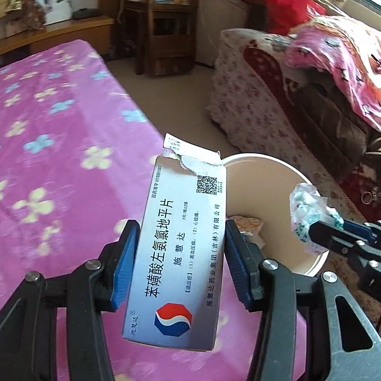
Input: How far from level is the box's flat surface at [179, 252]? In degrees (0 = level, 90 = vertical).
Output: 11°.
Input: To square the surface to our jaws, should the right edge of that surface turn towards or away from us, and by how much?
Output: 0°.
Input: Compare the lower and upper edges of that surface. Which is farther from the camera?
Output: The upper edge.
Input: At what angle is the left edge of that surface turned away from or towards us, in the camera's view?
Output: 1° towards us.
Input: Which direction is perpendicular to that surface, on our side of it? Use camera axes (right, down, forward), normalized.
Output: (0.07, -0.43, -0.90)
